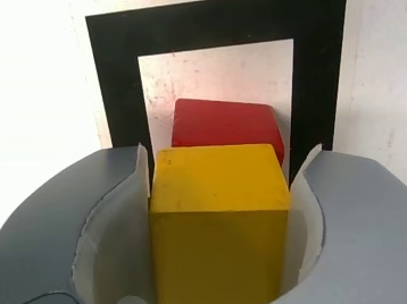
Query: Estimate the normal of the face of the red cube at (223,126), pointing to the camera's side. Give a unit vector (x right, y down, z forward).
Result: (0.07, -0.85, -0.52)
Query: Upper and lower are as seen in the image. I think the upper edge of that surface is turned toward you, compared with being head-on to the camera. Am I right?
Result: nope
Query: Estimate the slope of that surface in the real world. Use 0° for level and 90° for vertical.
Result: 88°
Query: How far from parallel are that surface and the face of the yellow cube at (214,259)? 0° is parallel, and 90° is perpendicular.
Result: 78°
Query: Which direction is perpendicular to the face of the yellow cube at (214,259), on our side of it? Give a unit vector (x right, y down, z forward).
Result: (-0.02, 0.34, -0.94)
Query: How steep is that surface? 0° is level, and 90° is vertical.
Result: 10°
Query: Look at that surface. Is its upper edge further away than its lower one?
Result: nope
